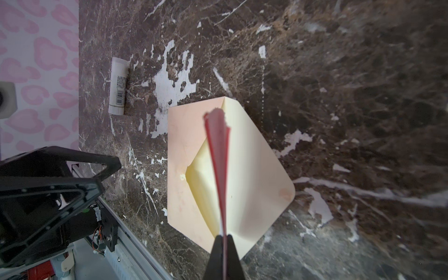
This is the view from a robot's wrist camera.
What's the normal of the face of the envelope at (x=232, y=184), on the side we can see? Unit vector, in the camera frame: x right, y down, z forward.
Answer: (-0.58, 0.05, -0.82)
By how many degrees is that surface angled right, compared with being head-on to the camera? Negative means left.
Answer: -33
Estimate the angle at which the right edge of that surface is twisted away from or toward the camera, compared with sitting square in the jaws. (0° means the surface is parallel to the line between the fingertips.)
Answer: 36° toward.
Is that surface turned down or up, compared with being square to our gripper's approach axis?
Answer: Up.
